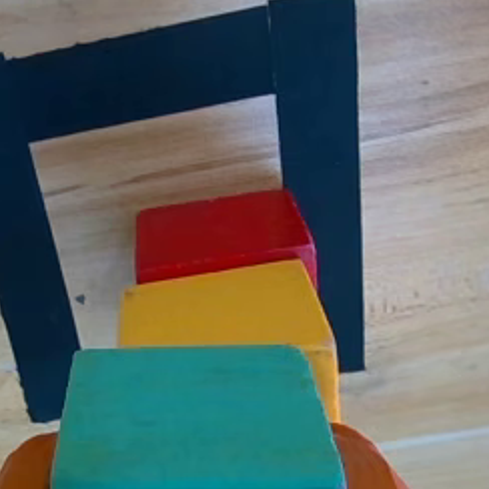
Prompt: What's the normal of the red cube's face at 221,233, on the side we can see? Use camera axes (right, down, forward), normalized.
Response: x=-0.12, y=-0.91, z=-0.40

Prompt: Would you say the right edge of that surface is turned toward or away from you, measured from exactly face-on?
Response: Toward me

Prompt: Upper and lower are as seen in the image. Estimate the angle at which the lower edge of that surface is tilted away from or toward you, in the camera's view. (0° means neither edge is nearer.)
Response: 67 deg toward me

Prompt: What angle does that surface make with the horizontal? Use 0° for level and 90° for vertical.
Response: 88 deg

